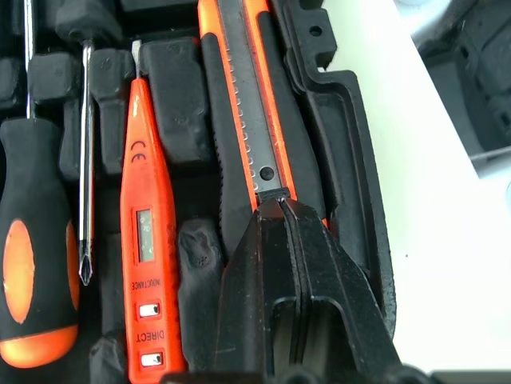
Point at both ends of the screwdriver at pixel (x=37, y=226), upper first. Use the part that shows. (x=29, y=93) and (x=46, y=363)
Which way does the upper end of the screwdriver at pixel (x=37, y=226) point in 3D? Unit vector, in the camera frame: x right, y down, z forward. [-0.25, -0.93, 0.28]
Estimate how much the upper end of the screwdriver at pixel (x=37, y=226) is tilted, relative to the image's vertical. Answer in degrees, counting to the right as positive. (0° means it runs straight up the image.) -4
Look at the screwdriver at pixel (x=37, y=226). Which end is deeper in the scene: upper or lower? upper
